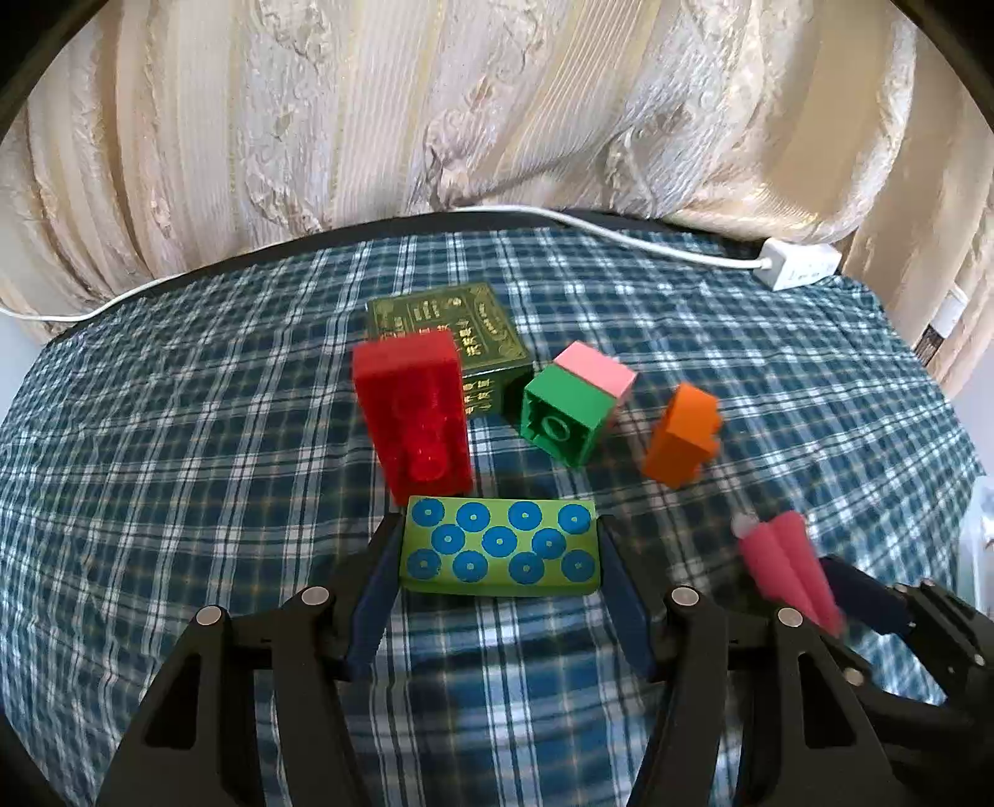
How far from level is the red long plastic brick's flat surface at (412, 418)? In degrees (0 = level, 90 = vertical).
77°
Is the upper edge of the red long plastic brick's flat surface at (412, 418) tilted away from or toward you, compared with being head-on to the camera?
Toward
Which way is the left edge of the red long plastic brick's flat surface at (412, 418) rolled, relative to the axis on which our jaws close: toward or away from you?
Toward
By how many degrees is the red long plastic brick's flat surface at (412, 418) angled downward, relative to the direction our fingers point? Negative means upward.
24
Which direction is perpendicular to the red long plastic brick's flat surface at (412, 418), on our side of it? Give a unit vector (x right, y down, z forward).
x=0.25, y=0.58, z=-0.78
